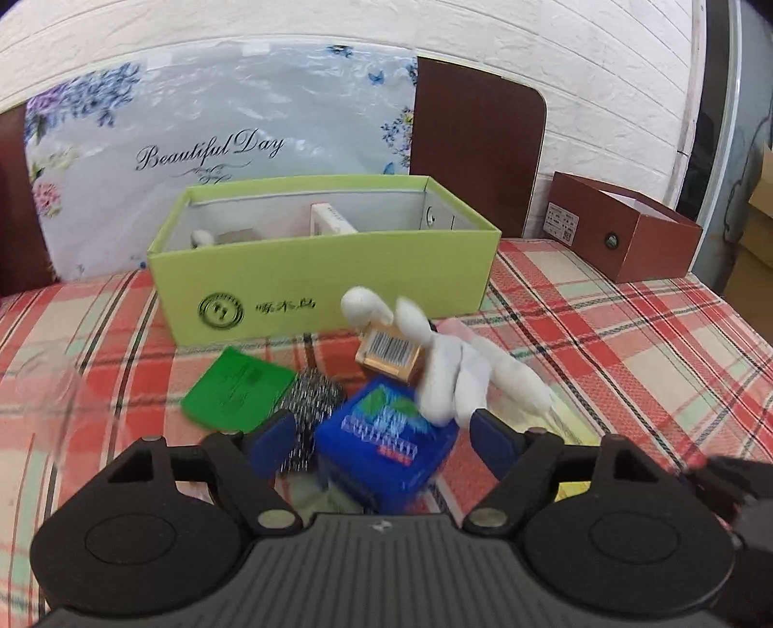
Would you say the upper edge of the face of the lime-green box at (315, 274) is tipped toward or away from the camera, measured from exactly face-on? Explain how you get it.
Normal (right, down, forward): x=0.29, y=0.62, z=-0.73
Result: toward

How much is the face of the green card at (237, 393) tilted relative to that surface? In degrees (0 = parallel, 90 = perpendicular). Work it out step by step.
Normal (right, down, forward): x=0.07, y=-0.75, z=-0.66
Other normal: x=0.29, y=0.62, z=-0.73
Result: 88°

